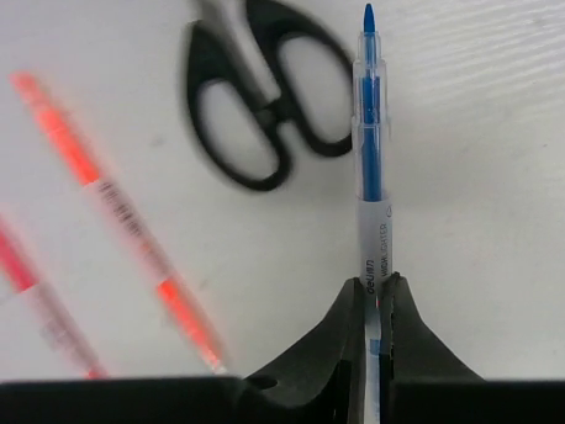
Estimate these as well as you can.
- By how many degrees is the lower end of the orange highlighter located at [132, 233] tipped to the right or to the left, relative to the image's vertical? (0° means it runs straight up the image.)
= Right by 35°
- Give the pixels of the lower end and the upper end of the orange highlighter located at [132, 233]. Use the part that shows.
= [227, 371] and [20, 72]
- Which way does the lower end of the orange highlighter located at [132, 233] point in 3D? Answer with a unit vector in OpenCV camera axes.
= [0.47, 0.86, 0.22]
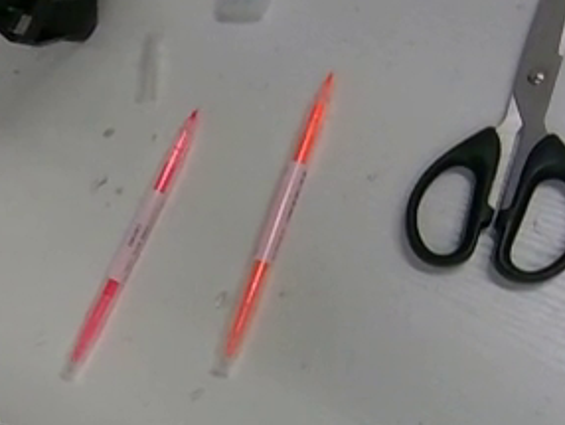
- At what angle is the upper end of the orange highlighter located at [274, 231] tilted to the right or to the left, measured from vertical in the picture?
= Right by 20°
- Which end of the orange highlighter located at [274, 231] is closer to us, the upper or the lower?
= Lower
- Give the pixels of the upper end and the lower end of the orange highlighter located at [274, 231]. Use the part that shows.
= [331, 74] and [221, 375]
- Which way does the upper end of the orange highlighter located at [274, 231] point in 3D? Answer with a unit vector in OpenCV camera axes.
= [0.30, -0.92, 0.24]
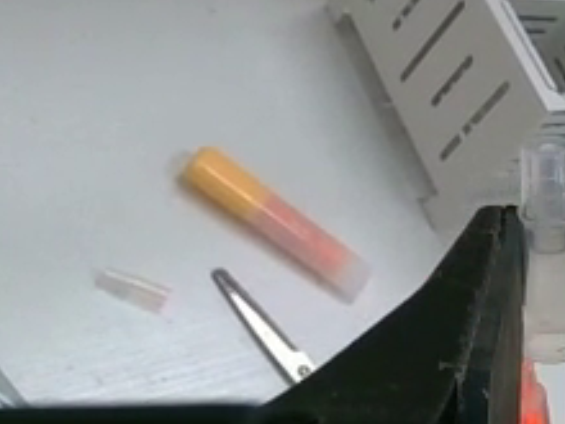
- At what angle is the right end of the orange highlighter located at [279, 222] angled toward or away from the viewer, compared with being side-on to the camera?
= Away by 4°
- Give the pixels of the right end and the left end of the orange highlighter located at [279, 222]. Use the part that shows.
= [363, 286] and [193, 156]
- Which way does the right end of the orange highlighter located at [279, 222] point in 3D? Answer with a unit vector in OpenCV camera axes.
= [0.78, 0.62, 0.06]
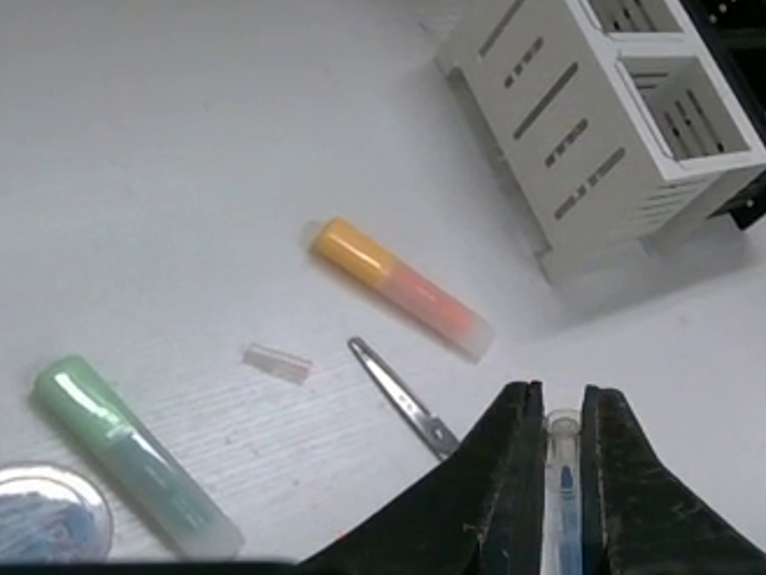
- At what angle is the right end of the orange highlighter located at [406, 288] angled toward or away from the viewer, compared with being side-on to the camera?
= Away by 9°
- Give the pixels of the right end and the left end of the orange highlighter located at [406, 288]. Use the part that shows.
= [488, 346] and [322, 228]
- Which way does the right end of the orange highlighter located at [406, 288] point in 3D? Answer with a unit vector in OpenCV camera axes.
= [0.81, 0.58, 0.13]
